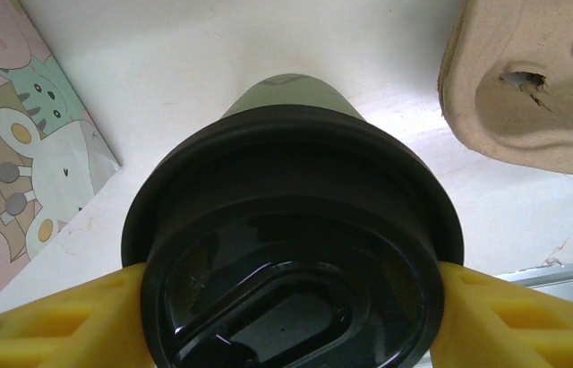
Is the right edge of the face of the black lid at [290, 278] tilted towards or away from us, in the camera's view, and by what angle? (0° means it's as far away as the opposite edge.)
away by 2 degrees

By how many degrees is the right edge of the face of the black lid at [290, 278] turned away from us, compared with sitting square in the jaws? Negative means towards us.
1

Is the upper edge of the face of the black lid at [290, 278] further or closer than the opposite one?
closer

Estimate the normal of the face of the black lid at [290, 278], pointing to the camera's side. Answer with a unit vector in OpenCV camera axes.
[0.01, 0.45, -0.90]

